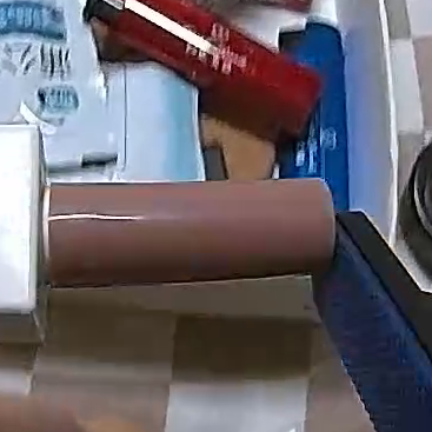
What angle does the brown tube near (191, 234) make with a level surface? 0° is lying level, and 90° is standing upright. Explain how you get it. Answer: Ends: right (334, 220); left (47, 243)
Axis, left to right (right, down, forward): [0.98, -0.07, 0.21]
Up: [0.04, -0.37, -0.93]
Result: 7°
